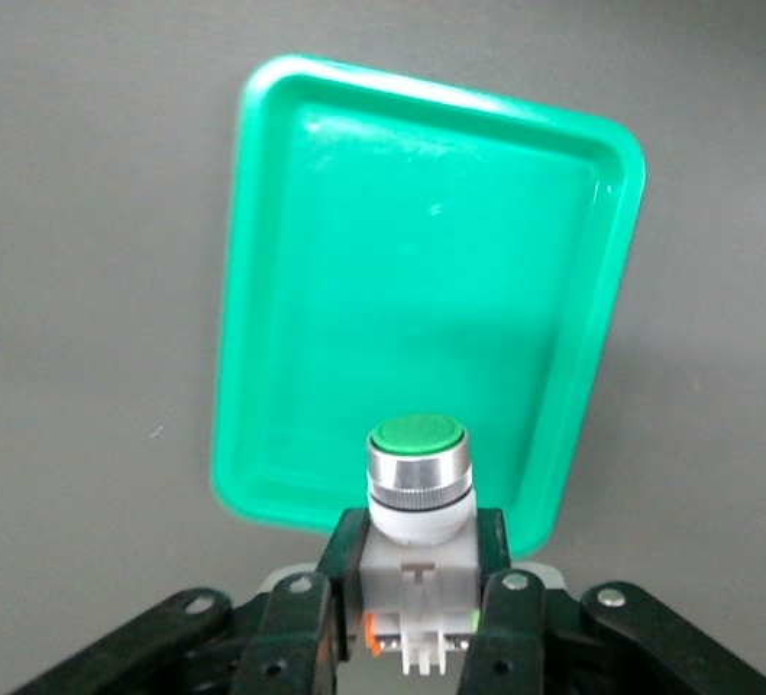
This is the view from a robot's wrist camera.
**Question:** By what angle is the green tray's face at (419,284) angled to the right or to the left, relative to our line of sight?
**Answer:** 3 degrees left

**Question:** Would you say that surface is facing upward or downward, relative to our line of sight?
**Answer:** down

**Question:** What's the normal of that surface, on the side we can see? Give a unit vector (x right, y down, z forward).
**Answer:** [-0.10, 0.26, -0.96]

